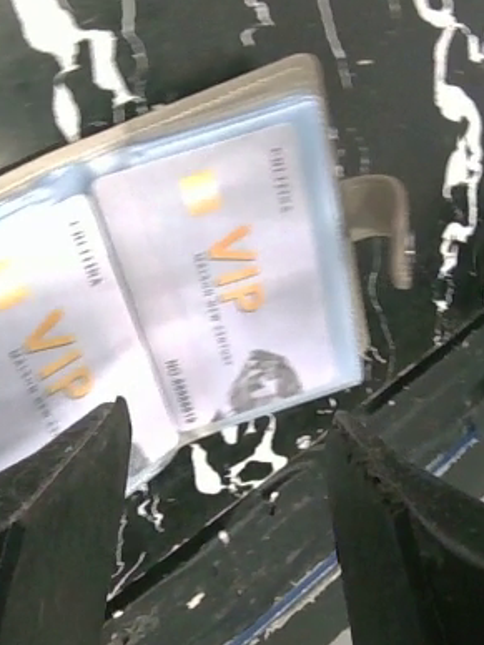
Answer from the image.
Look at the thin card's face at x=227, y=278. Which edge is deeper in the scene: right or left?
the right edge
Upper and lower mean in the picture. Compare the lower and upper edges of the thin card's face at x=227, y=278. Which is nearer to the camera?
the upper edge
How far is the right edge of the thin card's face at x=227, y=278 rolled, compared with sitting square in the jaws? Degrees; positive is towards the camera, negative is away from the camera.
-18
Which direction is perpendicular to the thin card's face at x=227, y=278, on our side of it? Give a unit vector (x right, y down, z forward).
[0.31, 0.48, -0.82]
